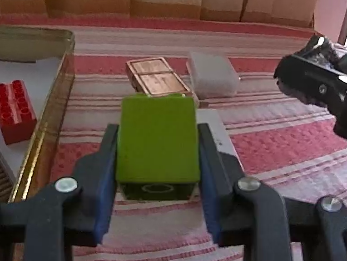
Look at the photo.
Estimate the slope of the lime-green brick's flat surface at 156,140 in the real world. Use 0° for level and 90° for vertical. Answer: 31 degrees
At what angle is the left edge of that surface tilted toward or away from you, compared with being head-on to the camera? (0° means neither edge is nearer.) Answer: 2 degrees toward
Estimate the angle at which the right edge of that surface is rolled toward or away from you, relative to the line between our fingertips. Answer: 1 degree away
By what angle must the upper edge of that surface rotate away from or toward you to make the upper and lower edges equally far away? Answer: turn it 18 degrees toward me
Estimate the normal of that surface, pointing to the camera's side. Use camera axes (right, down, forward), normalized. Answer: [0.08, -0.35, -0.93]
